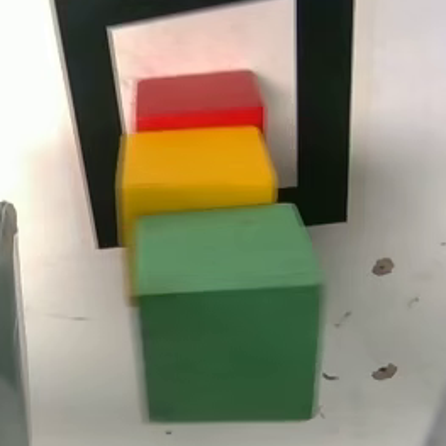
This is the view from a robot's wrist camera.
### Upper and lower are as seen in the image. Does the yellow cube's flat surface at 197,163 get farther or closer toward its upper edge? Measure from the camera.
farther

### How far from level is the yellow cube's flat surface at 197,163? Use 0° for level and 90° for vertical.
88 degrees

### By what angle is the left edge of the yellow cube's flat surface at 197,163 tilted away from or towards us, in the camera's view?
2 degrees towards us

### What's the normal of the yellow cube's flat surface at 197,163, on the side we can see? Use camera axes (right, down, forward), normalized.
(0.04, -0.86, -0.50)

